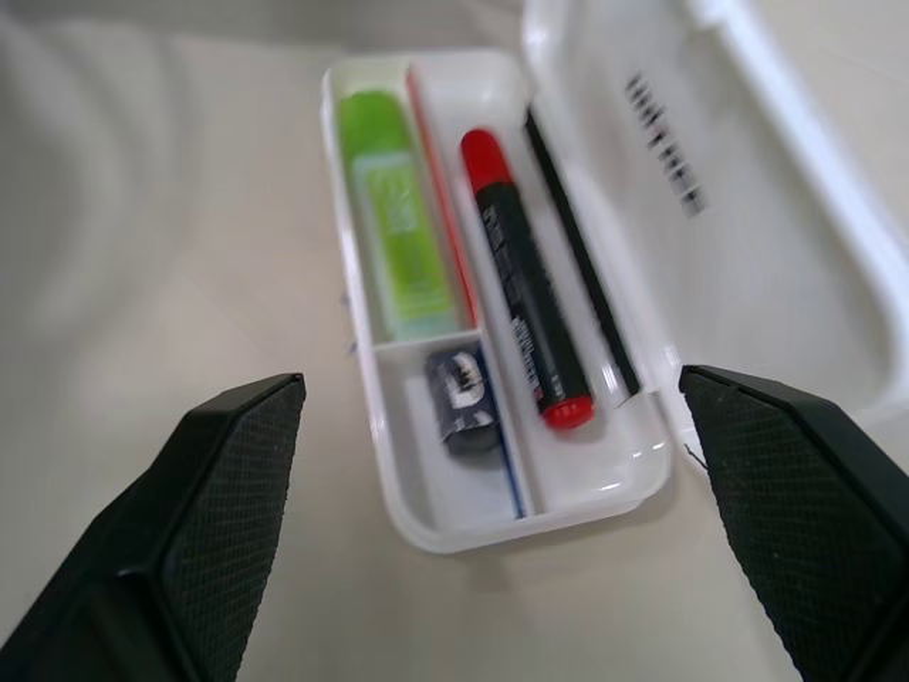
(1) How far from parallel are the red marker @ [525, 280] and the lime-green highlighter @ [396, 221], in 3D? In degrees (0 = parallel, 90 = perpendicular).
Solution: 4 degrees
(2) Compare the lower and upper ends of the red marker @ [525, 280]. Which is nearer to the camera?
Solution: the lower end
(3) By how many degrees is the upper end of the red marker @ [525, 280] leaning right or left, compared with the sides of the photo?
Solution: 18 degrees left
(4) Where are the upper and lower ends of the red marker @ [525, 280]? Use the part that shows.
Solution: [475, 129] and [574, 428]
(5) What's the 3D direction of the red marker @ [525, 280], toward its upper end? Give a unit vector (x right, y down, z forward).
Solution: (-0.23, -0.89, 0.41)
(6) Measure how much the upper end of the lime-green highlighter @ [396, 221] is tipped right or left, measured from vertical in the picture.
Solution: 15 degrees left
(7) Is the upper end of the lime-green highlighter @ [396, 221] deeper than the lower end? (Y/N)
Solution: Y
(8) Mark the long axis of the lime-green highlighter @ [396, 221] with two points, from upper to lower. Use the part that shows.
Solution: [361, 92] and [428, 339]
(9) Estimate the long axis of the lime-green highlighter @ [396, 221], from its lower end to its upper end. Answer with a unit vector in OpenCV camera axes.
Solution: (-0.26, -0.90, 0.35)
